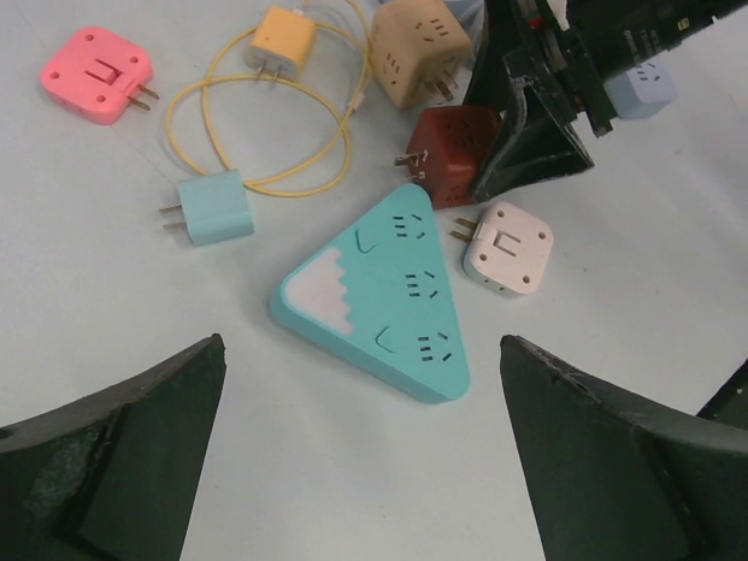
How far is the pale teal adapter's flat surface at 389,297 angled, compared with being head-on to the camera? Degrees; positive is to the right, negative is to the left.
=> 24
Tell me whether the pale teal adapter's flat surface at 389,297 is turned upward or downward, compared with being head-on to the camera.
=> upward
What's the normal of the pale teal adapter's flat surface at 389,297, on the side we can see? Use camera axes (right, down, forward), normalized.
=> (0.36, -0.32, -0.88)
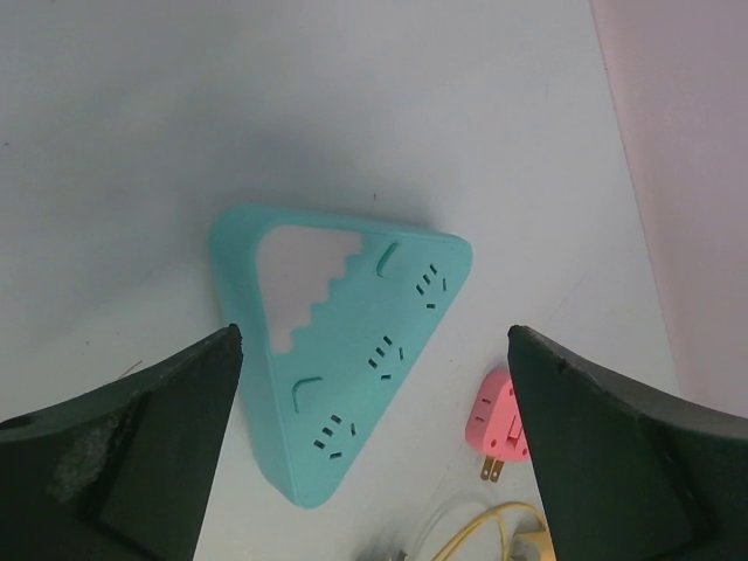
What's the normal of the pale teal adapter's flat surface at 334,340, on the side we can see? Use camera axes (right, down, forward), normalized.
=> (0.67, 0.24, -0.70)
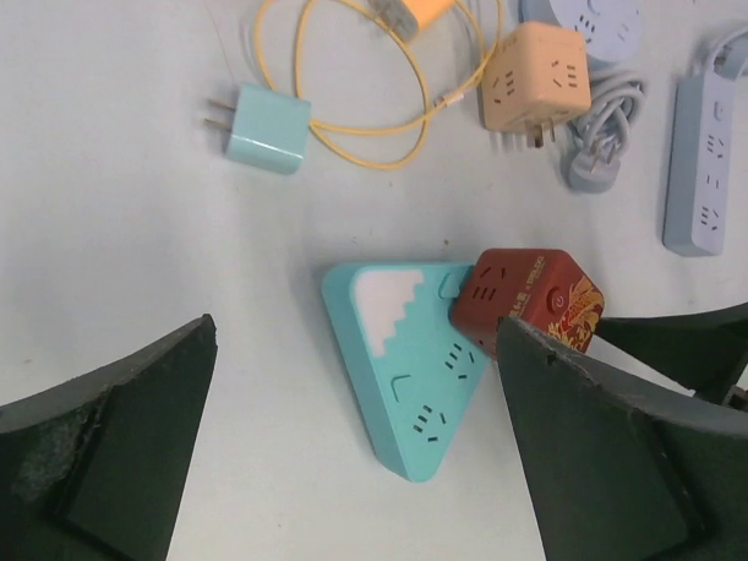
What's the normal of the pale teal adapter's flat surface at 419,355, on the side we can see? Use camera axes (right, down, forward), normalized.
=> (0.55, -0.03, -0.84)
